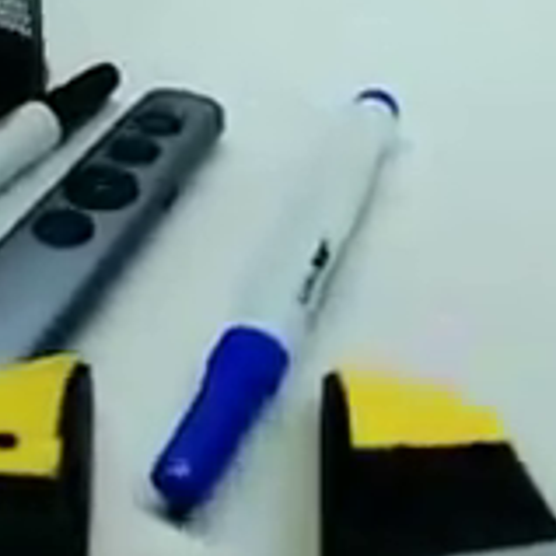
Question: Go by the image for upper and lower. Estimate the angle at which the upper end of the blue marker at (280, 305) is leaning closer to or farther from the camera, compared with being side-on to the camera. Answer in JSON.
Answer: {"direction": "farther", "degrees": 49}

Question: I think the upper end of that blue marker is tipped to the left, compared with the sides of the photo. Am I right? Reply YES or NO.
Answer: NO

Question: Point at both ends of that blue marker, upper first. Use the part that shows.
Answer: (380, 91) and (168, 511)

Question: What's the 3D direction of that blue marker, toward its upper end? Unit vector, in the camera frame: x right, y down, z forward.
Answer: [0.32, -0.63, 0.70]

